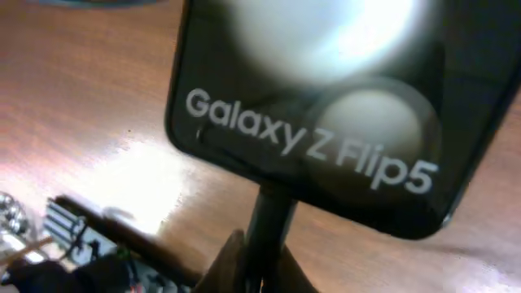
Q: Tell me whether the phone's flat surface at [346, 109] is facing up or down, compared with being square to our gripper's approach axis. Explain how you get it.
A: Normal (right, down, forward): x=-0.24, y=0.15, z=-0.96
Fingers: x=0.00, y=-0.42, z=0.91
Result: Up.
